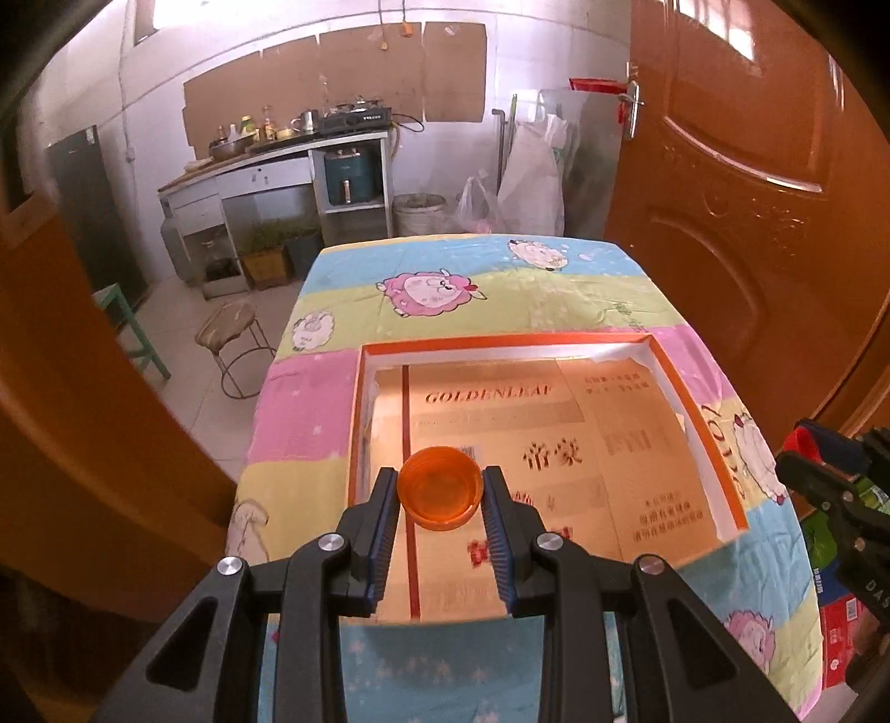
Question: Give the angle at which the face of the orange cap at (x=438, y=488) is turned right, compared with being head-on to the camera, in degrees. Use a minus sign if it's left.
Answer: 4

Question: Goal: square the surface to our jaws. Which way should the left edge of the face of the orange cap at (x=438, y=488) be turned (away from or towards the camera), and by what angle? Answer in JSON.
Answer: {"turn": "away", "degrees": 3}

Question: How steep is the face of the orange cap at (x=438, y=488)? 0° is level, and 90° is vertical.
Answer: 18 deg

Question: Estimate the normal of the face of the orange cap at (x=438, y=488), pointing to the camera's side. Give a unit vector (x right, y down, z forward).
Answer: [0.08, -0.46, -0.88]

